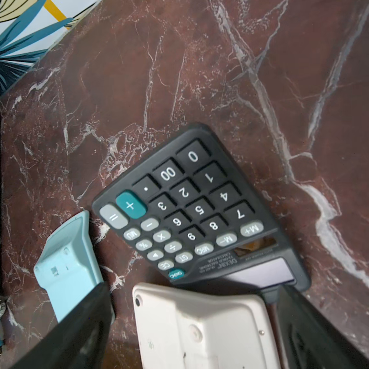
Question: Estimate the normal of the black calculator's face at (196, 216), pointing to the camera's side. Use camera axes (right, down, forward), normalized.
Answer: [-0.19, 0.60, -0.78]

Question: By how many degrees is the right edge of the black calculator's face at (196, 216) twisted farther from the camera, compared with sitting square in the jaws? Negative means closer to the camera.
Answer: -9

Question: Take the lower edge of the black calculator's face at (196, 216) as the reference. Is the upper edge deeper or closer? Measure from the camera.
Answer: Closer

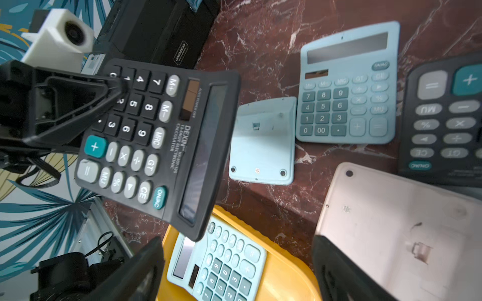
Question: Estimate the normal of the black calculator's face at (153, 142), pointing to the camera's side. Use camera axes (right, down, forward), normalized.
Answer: [-0.20, -0.10, -0.98]

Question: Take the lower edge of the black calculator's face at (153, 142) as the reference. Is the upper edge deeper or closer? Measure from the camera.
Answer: Deeper

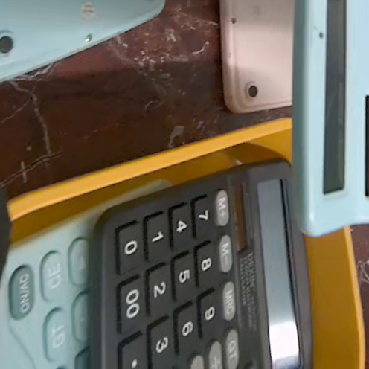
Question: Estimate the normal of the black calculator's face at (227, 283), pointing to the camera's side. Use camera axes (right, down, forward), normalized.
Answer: [0.73, 0.04, -0.68]

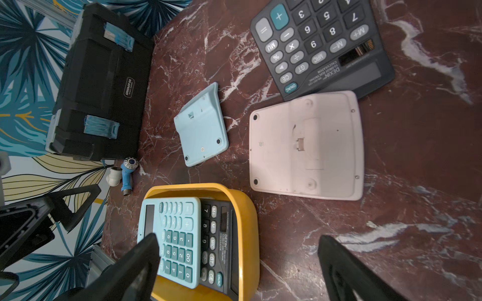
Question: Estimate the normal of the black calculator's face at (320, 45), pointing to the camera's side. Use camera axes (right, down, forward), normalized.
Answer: [-0.31, 0.48, -0.82]

